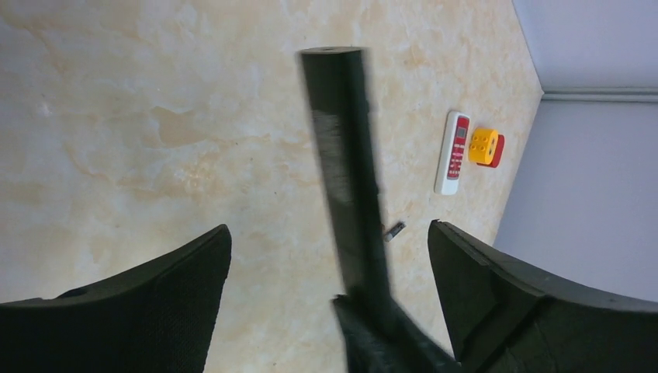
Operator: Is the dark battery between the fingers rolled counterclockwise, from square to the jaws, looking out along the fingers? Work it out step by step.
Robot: Ends: upper (331, 45); lower (371, 337)
Axis, lower to upper (right, down, forward): [-0.15, -0.86, -0.48]
Fingers: [0.01, -0.76, 0.65]
Result: Yes.
